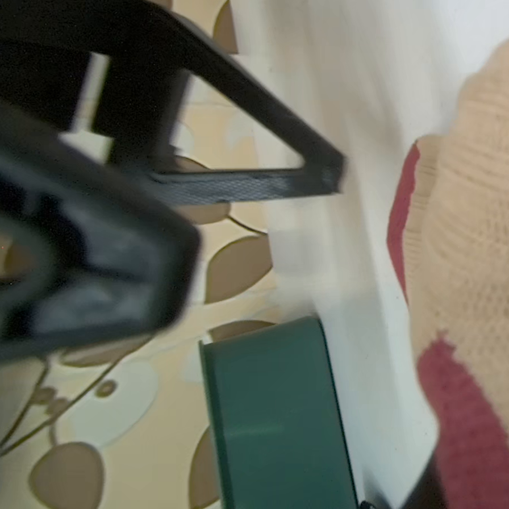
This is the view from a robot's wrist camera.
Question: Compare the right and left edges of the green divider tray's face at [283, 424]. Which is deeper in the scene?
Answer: the right edge

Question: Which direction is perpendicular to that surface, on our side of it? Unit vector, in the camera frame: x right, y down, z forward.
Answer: x=0.15, y=-0.19, z=-0.97

